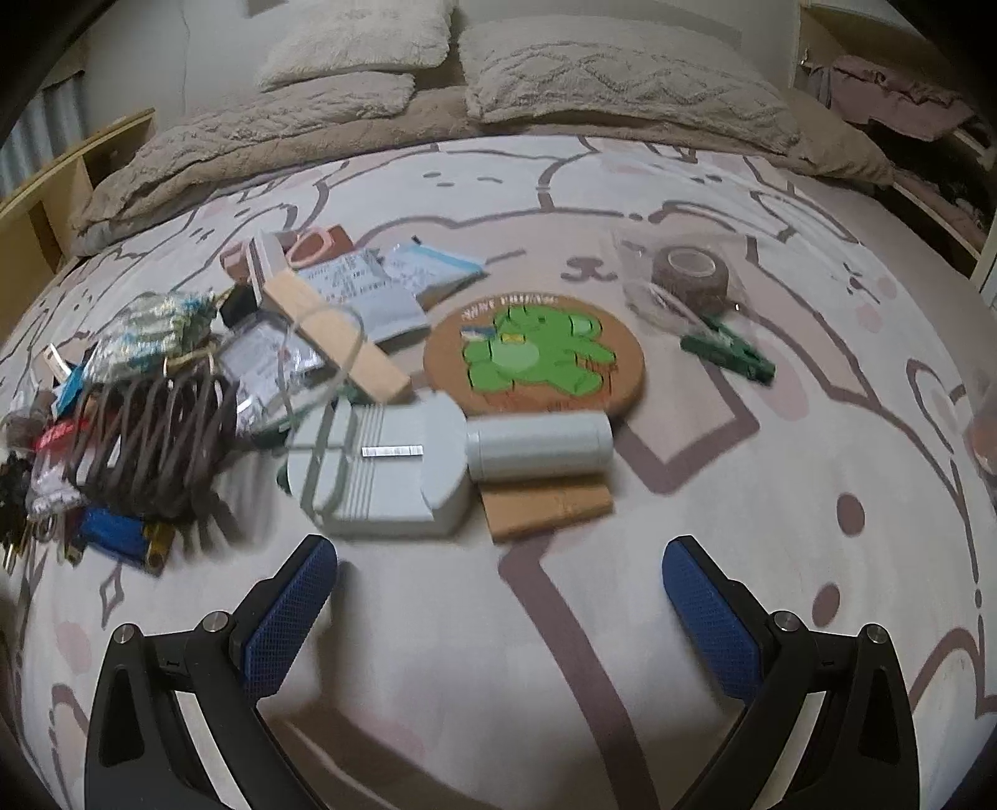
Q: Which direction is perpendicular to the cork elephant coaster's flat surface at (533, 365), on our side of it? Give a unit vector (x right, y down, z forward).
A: [-0.03, -0.69, -0.72]
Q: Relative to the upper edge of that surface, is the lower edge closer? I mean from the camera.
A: Yes.
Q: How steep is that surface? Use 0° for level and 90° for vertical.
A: 5 degrees.
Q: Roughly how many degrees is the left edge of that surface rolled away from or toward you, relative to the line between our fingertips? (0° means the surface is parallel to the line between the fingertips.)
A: Away from me by 2 degrees.
